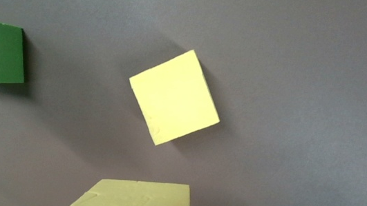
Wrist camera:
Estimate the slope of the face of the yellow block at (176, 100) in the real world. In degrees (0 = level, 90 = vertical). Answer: 1 deg
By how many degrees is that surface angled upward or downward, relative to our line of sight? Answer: downward by 3 deg
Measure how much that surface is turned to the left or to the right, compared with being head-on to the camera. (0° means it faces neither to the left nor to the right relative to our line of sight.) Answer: to the left by 6 deg
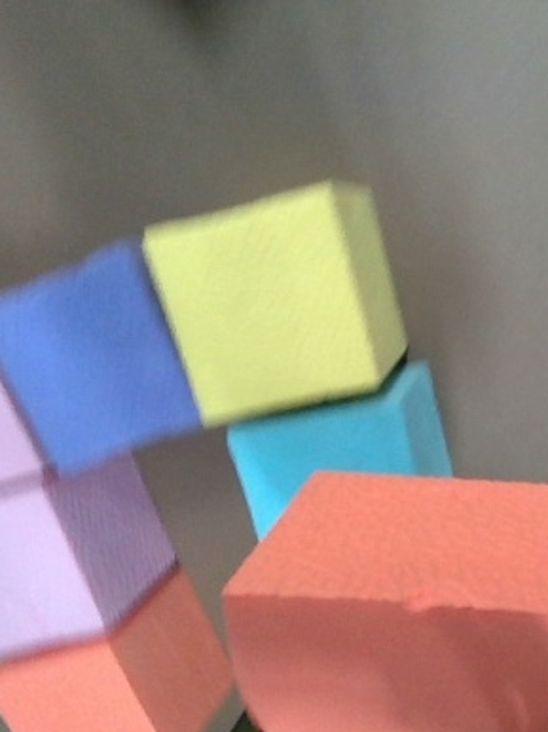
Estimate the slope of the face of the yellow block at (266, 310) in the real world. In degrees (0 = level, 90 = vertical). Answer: 1 deg
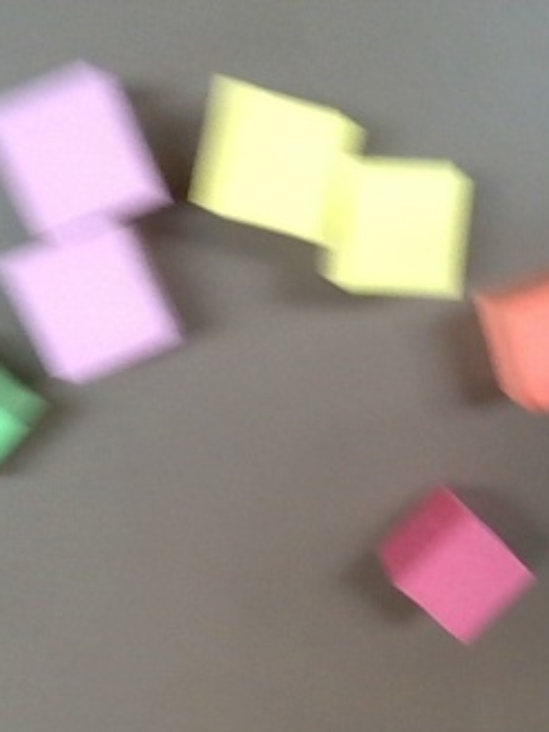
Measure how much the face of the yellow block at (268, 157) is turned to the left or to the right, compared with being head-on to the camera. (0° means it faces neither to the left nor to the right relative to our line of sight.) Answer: to the right by 3 deg
